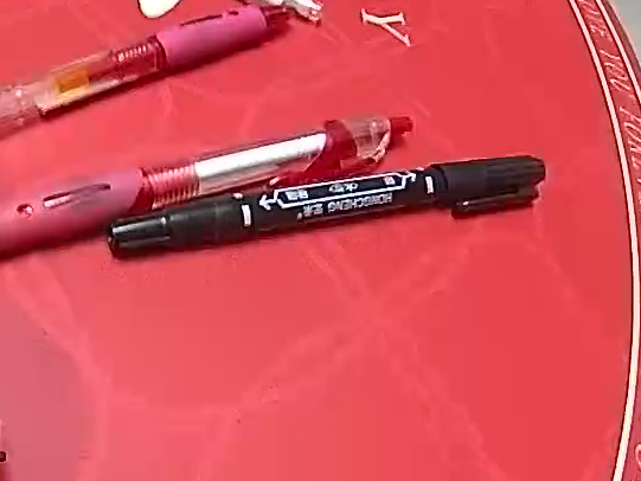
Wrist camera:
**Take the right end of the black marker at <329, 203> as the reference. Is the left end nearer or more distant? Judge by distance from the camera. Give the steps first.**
Ends: left <108, 238>; right <546, 175>
Axis, right to left (right, down, forward): [-0.86, 0.15, -0.49]
Result: nearer

